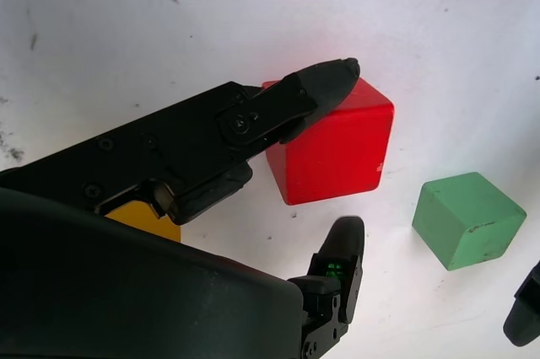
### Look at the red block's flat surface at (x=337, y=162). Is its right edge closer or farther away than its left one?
Farther away

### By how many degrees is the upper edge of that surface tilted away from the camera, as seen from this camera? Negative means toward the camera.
-38

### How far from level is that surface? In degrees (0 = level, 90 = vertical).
2 degrees

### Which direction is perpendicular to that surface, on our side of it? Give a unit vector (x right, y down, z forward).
[0.21, 0.61, -0.77]

